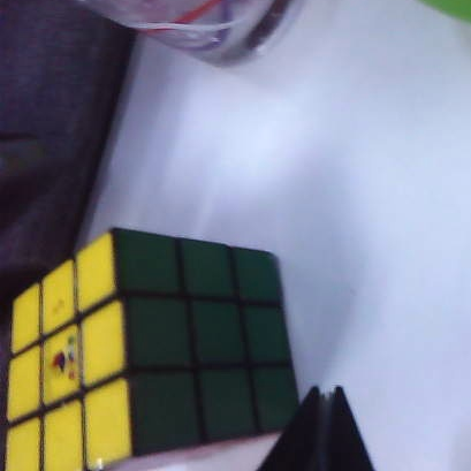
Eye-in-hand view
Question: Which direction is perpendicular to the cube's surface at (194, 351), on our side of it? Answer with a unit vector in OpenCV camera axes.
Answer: x=0.63, y=-0.41, z=-0.66

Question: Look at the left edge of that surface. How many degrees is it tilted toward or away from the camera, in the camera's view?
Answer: Toward by 37 degrees.

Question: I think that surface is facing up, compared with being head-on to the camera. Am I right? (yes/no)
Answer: Yes.

